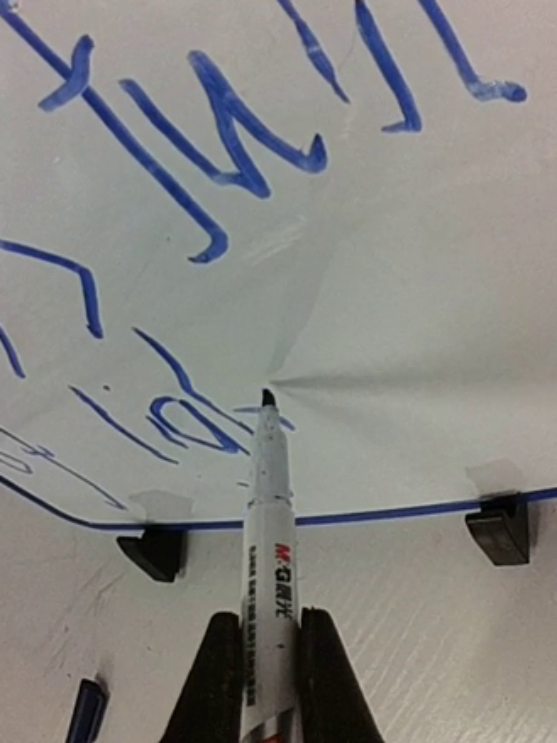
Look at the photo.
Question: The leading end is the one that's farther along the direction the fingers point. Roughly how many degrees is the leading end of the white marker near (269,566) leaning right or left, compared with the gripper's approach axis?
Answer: 0 degrees

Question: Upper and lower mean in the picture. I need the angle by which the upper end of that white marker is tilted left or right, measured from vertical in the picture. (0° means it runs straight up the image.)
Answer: 0 degrees

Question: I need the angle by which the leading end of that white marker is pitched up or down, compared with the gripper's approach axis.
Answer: up by 7 degrees

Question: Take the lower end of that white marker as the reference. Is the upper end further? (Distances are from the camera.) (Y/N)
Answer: Y

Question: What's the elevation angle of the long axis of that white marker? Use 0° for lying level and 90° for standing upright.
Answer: 25 degrees

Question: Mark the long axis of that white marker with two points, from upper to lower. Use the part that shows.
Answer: (270,390) and (269,742)

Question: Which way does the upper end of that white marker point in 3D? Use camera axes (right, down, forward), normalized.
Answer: x=-0.01, y=-0.60, z=0.80

